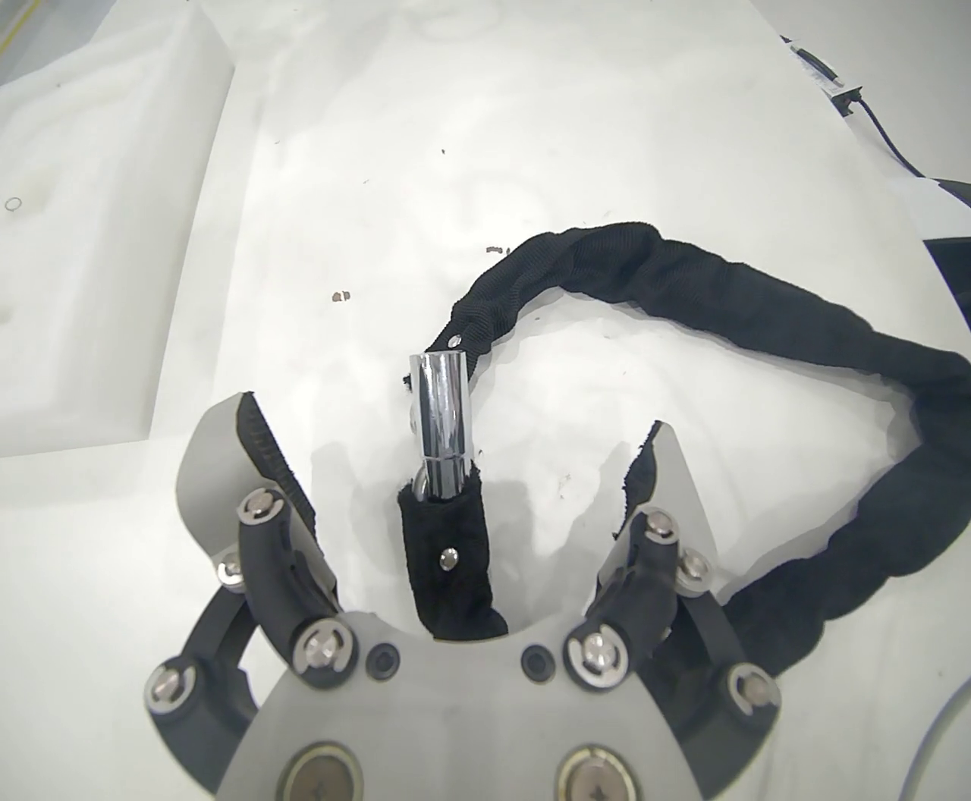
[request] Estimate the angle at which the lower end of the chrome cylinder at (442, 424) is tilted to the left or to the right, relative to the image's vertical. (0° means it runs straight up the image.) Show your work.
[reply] Ends: lower (448, 499); upper (436, 351)
Result: Right by 4 degrees
